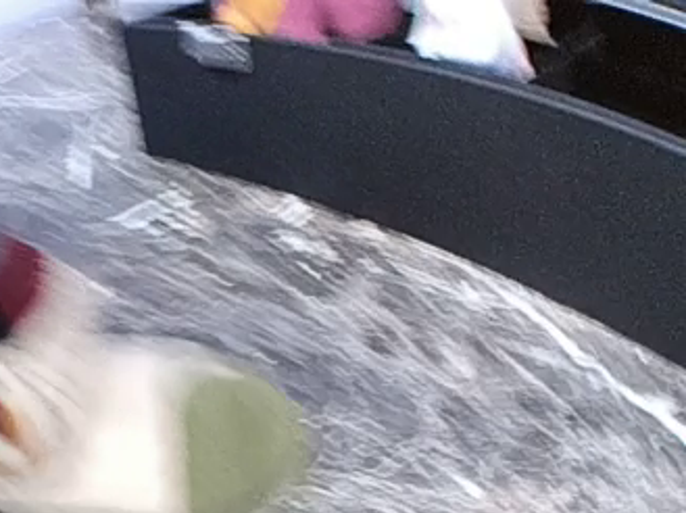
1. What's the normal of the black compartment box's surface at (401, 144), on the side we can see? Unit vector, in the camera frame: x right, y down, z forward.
x=-0.53, y=0.43, z=-0.73
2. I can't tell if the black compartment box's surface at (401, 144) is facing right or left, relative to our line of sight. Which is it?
Left
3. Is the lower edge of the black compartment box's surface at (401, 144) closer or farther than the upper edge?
Farther
